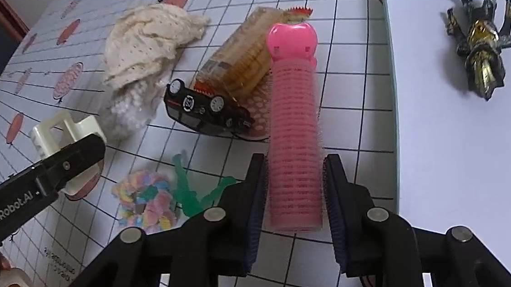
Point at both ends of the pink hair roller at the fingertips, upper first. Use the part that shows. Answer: (293, 22) and (296, 232)
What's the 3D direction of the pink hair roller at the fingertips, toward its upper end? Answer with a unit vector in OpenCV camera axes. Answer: [0.05, -0.95, 0.32]
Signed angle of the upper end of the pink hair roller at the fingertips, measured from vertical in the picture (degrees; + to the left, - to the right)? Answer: 1
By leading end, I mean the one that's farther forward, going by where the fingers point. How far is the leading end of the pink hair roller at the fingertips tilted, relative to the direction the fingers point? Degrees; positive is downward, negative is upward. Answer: -45
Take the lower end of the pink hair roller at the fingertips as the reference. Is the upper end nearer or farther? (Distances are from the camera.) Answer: farther
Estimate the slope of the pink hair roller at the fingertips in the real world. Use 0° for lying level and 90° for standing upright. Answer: 5°
